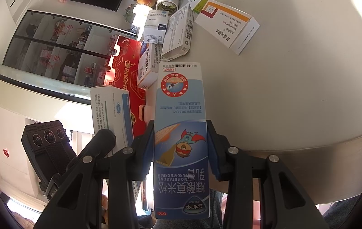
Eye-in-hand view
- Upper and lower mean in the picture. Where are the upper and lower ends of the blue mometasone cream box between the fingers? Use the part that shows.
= (180, 61) and (180, 219)
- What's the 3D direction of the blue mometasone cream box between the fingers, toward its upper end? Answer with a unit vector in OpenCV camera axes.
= (0.00, -0.95, 0.32)
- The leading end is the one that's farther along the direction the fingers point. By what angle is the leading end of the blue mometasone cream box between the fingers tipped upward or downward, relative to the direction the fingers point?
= upward by 45 degrees
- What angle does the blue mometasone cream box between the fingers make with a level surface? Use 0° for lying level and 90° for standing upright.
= 7 degrees
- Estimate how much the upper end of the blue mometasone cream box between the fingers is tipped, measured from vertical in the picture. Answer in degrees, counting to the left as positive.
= 0
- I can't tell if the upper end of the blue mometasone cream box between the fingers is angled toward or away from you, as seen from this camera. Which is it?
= away from me
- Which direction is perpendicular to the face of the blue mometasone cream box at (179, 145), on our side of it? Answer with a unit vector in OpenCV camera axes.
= (-0.02, -0.32, -0.95)
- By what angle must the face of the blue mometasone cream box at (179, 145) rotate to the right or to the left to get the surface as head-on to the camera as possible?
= turn it to the right by 2 degrees
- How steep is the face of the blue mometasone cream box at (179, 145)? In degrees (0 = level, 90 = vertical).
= 53 degrees
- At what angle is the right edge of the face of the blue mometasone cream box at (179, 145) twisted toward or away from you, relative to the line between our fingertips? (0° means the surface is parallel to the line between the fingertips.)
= toward me by 2 degrees
